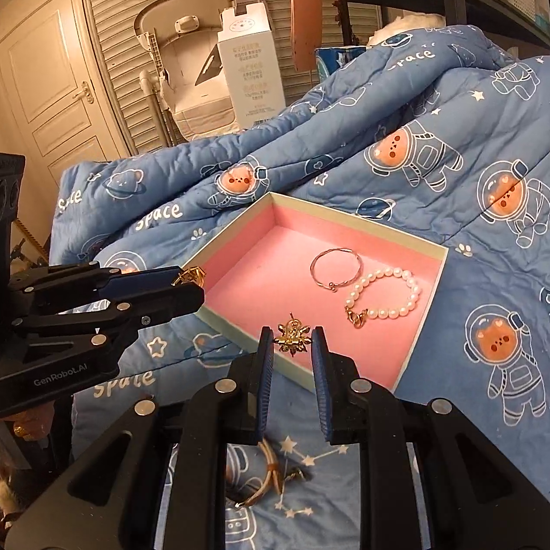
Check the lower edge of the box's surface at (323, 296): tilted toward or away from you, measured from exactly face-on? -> Toward
